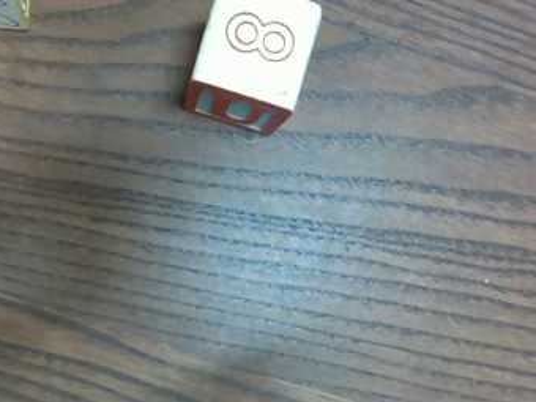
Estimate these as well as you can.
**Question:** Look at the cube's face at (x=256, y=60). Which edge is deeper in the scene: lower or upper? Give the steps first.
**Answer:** Normal (right, down, forward): [0.21, -0.07, -0.97]
Result: Upper.

